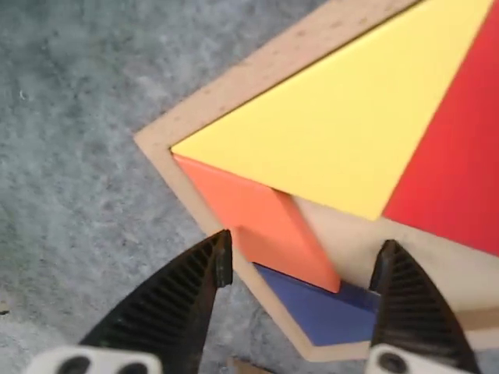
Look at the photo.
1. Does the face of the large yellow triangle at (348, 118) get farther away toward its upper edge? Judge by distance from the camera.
No
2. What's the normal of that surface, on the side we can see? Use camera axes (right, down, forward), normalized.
[-0.35, 0.52, -0.78]
